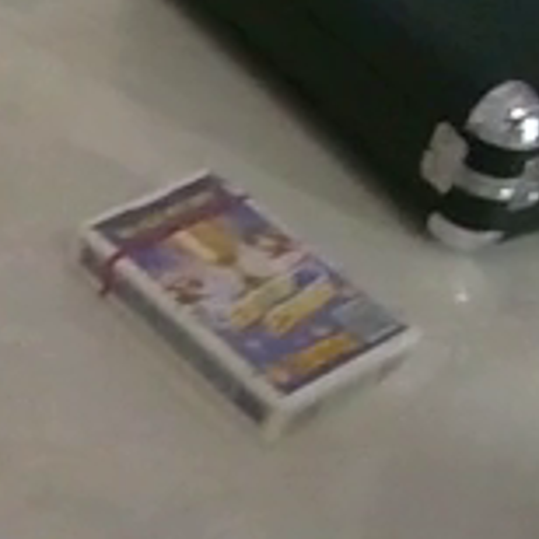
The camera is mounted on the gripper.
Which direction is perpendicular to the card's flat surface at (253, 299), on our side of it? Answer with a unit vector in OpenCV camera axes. (0.22, -0.72, -0.66)
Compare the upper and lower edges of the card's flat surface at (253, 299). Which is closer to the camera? the lower edge
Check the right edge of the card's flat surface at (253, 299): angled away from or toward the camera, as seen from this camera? away from the camera
